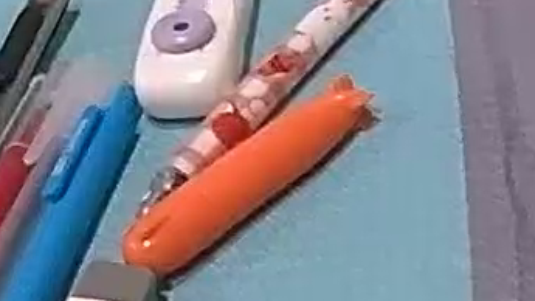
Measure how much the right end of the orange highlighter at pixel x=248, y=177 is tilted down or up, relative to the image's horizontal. 36 degrees up
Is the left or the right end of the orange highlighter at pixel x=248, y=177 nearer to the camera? left
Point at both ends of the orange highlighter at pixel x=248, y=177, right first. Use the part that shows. x=368, y=90 and x=129, y=266
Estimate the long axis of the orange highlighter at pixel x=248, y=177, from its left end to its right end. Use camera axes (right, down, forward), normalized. [0.74, -0.54, 0.40]
